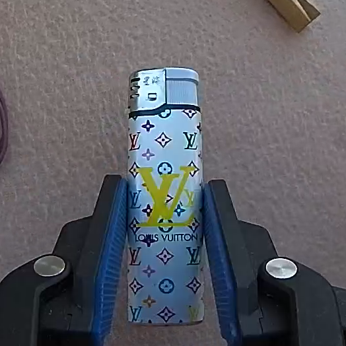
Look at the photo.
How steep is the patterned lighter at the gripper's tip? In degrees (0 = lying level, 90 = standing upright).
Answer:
1°
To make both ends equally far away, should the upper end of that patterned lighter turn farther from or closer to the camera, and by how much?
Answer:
Turn it 5° closer to the camera
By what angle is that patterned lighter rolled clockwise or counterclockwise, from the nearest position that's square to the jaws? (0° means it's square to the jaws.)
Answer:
2° clockwise
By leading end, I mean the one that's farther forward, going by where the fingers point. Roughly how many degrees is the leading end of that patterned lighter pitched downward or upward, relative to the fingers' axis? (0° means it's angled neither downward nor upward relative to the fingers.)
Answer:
54° upward
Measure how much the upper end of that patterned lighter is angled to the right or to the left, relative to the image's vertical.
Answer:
2° to the right
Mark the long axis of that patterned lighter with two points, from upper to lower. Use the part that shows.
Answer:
[168, 67] and [160, 324]
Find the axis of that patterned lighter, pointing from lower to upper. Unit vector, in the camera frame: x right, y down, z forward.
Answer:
[0.03, -0.99, 0.14]
